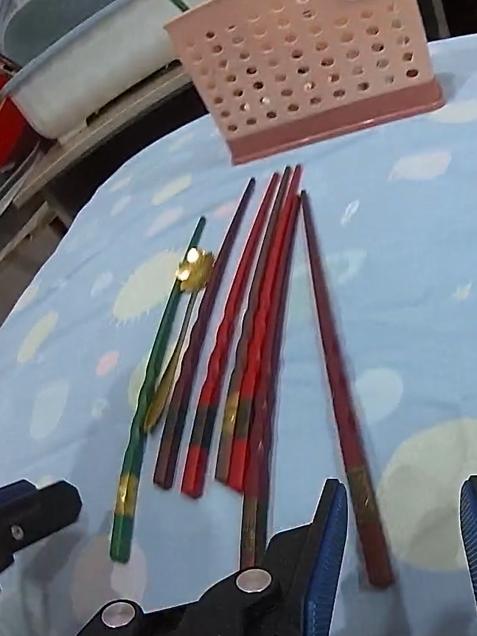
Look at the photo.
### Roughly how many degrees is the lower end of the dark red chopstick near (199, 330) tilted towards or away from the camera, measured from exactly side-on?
45° towards the camera

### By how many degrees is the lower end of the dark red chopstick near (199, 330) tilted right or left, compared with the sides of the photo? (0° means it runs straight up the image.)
16° left

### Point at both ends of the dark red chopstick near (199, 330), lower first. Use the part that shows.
(162, 488) and (253, 178)

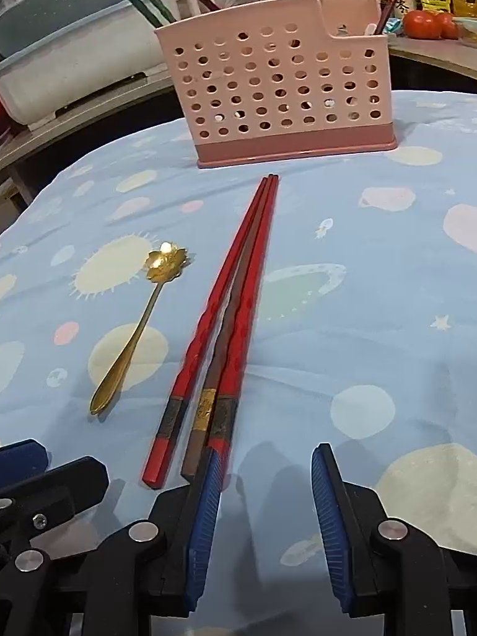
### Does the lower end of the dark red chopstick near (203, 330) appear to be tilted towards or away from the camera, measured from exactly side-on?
towards the camera

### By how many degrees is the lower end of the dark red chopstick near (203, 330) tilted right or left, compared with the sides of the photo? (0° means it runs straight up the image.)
21° left

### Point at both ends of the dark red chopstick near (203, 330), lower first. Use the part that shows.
(149, 486) and (266, 178)

